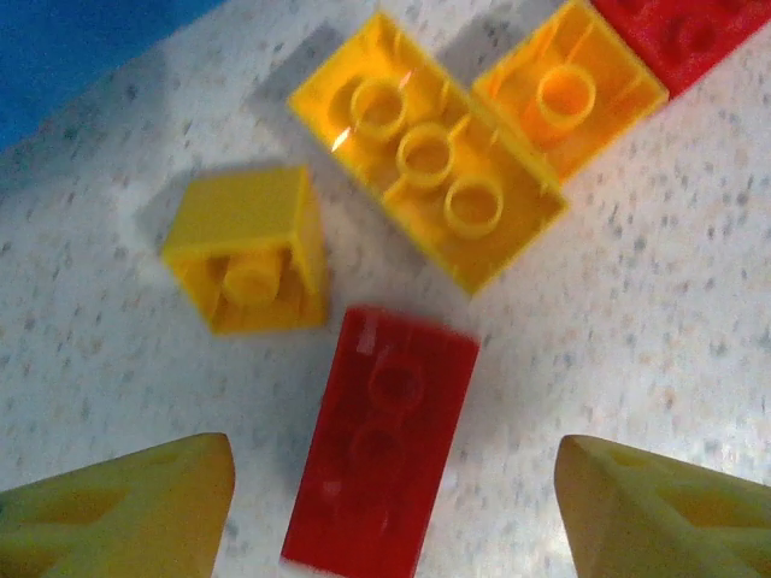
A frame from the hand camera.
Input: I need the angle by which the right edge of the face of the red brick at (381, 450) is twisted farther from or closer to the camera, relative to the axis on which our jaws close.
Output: closer by 2°
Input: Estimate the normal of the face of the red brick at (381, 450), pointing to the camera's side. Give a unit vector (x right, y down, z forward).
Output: x=-0.05, y=0.03, z=-1.00
